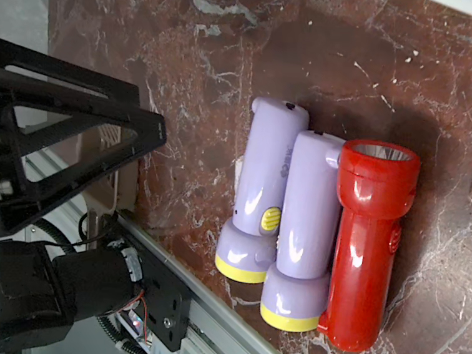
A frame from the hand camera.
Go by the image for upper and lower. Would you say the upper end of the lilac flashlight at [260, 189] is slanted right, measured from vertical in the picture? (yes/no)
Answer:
yes
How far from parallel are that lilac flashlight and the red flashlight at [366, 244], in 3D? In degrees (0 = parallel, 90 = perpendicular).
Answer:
9 deg
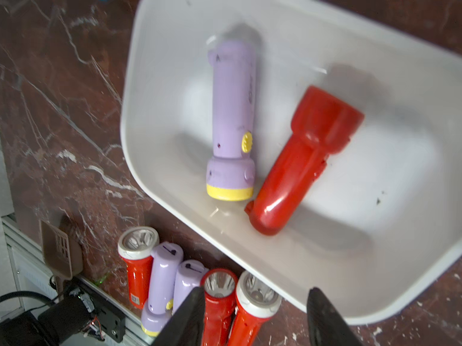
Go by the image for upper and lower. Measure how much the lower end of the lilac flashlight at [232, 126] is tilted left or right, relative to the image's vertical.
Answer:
left by 3 deg
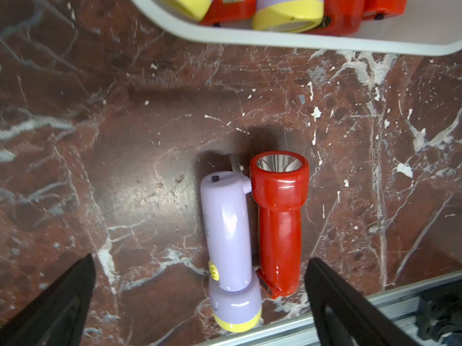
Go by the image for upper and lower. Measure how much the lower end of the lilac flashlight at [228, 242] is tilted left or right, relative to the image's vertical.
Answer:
right by 6 deg
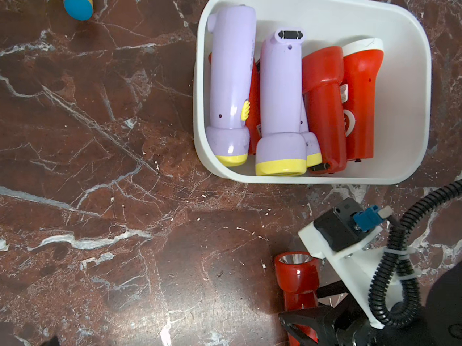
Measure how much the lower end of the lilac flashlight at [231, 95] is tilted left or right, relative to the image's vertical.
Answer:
left by 4 deg
